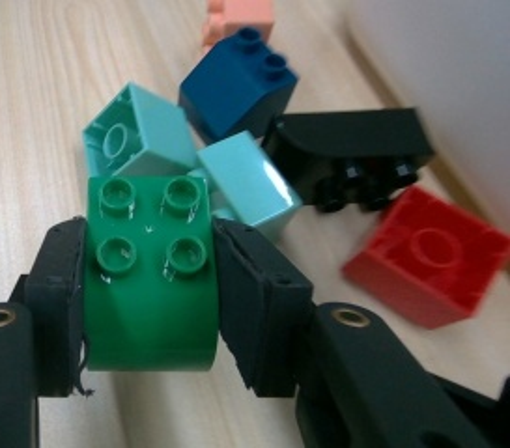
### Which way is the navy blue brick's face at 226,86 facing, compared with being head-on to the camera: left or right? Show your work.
Normal (right, down, forward): (-0.38, 0.00, -0.92)
Result: Left

